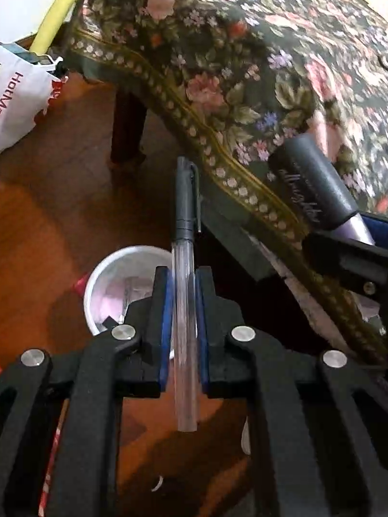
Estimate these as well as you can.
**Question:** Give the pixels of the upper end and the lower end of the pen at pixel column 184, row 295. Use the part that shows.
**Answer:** column 183, row 156 and column 186, row 432

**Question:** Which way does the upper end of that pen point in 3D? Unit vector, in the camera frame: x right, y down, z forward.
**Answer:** [-0.02, -0.96, 0.28]

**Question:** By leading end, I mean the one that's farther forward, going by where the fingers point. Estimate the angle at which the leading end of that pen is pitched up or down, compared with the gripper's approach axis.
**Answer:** up by 48°

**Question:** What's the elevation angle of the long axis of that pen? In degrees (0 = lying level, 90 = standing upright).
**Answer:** 0°

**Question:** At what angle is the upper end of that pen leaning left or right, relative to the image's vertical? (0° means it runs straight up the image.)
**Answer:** left by 1°

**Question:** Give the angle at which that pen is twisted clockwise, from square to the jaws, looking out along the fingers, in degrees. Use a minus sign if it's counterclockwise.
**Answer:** -1

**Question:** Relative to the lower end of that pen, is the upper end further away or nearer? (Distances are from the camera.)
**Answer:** further away

